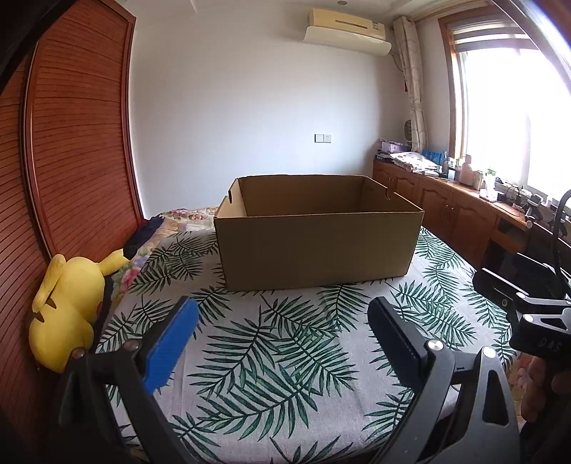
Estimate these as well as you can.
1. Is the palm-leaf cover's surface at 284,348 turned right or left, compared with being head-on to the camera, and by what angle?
Left by 1°
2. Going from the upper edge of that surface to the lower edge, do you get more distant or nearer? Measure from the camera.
Nearer
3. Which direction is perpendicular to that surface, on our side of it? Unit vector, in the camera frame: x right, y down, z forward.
[-0.01, -0.90, -0.44]
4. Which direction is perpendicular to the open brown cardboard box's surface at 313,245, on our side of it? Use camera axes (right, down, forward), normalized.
[0.09, 0.49, -0.87]
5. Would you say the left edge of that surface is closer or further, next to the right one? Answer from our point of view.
Closer
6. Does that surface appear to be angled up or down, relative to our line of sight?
Down
